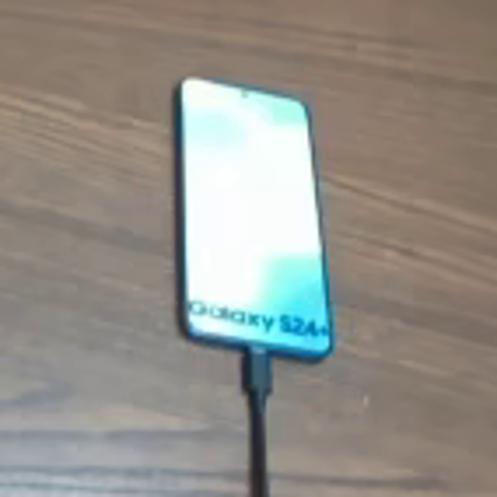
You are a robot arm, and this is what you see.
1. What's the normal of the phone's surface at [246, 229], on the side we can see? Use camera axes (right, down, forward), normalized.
x=0.39, y=-0.51, z=-0.77
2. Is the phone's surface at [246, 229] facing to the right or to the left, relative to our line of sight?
right
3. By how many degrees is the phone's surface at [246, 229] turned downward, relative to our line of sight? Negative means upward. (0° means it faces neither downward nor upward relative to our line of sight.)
-35
